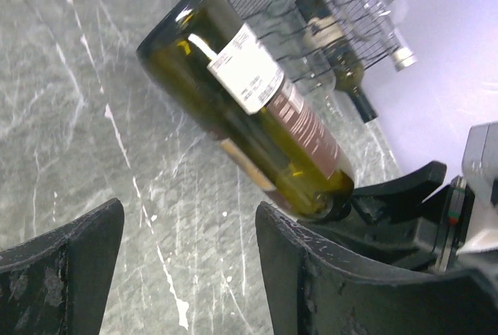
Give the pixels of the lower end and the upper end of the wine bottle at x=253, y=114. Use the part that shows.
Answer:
x=336, y=214 and x=168, y=13
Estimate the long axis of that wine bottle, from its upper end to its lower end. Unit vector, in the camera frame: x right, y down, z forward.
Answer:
[0.60, 0.66, 0.45]
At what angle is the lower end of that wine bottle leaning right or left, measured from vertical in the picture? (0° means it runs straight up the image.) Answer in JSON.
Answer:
{"direction": "right", "degrees": 40}
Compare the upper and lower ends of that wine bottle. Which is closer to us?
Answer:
Upper.
